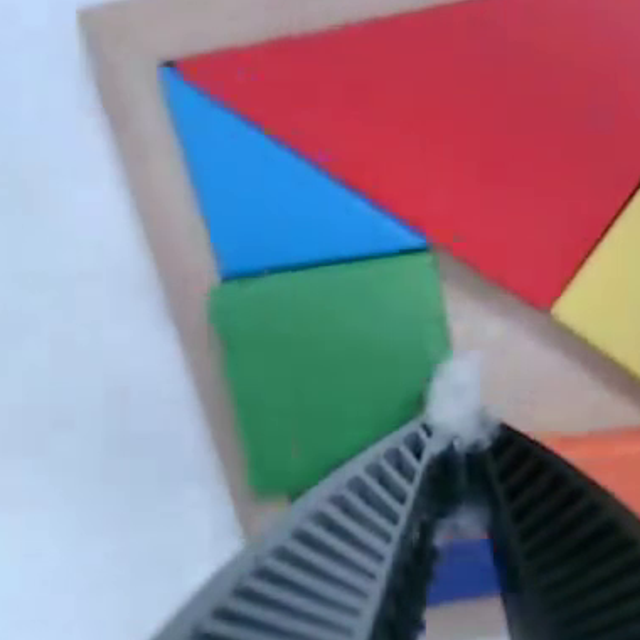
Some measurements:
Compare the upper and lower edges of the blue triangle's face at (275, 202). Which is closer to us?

Upper.

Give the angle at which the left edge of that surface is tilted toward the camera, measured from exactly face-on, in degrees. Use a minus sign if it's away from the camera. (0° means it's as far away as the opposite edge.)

-18

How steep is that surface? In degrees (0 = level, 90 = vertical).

2 deg.

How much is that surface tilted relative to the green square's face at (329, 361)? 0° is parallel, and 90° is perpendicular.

1 deg.

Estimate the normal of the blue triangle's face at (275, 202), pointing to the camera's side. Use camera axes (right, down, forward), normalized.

(-0.26, 0.28, -0.92)

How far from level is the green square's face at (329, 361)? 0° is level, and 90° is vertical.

3 deg.

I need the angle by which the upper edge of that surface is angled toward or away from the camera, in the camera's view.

20 deg toward.

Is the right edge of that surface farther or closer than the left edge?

Closer.

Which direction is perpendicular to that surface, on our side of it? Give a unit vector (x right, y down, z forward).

(-0.24, 0.29, -0.93)

